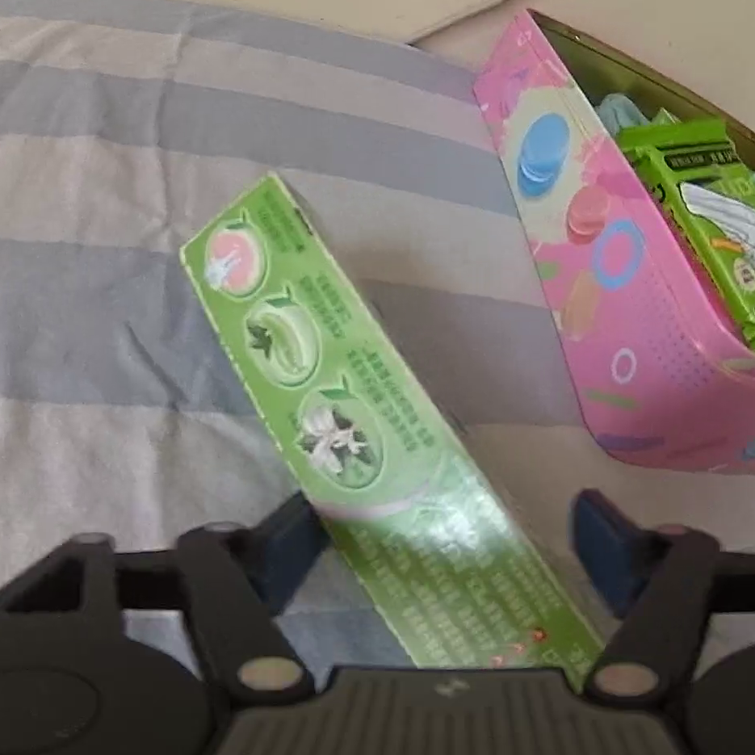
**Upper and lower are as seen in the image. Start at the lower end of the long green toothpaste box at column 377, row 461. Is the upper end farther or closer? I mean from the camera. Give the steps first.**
Ends: upper column 220, row 205; lower column 550, row 704
Axis, lower to upper (right, down, forward): (-0.52, -0.76, 0.38)
Result: farther

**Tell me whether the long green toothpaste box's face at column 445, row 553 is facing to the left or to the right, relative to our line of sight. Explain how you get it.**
Normal (right, down, forward): (-0.43, -0.10, -0.90)
Result: left

